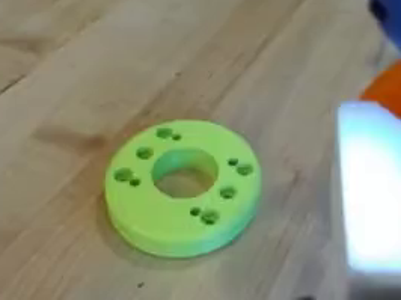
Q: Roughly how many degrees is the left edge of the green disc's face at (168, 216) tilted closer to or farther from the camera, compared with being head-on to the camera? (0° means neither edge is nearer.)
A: 4 degrees farther
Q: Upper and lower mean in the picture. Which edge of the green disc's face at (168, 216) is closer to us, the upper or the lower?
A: lower
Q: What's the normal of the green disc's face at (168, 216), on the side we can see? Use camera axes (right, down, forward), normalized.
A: [-0.01, -0.65, -0.76]
